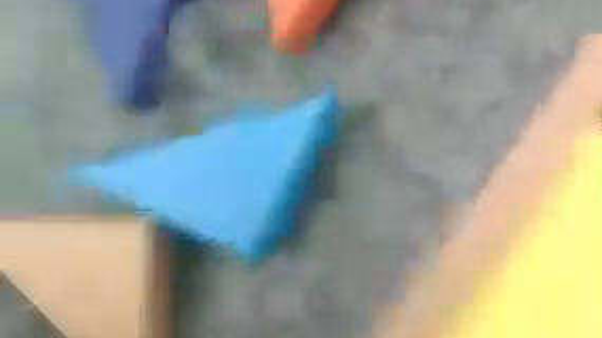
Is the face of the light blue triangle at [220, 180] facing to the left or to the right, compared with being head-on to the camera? to the left
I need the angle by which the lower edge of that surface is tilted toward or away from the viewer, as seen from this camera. 13° toward the viewer
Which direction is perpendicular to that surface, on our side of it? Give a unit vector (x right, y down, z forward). (-0.29, -0.22, -0.93)
